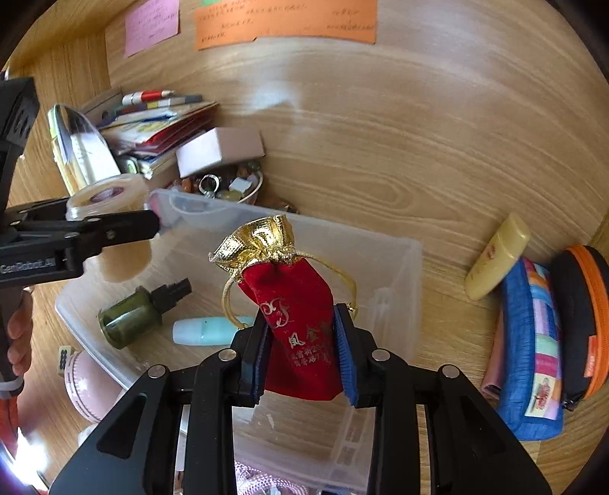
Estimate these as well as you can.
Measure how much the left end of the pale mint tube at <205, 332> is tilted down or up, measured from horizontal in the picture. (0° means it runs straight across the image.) down by 2 deg
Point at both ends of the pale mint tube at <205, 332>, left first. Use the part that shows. <172, 332> and <238, 330>
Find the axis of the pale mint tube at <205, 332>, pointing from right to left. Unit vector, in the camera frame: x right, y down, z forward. (-0.99, 0.12, -0.07)
